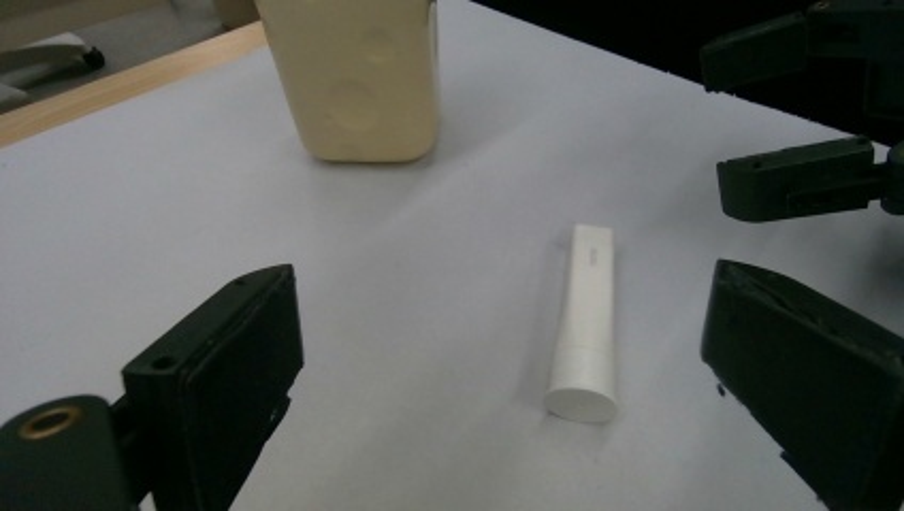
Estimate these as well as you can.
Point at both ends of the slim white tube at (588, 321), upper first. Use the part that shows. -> (598, 225) and (578, 421)
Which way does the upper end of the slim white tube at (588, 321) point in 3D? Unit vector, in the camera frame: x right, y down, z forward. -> [0.27, -0.71, 0.65]
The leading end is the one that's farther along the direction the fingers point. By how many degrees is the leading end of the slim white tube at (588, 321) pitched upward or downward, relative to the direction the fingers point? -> Up by 30 deg.
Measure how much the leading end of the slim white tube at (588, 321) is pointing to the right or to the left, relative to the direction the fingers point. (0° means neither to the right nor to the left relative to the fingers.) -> Right by 18 deg.
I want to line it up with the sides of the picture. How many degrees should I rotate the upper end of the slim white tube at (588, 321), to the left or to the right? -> Turn it left by 6 deg.
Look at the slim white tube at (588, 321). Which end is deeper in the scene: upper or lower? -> Upper.
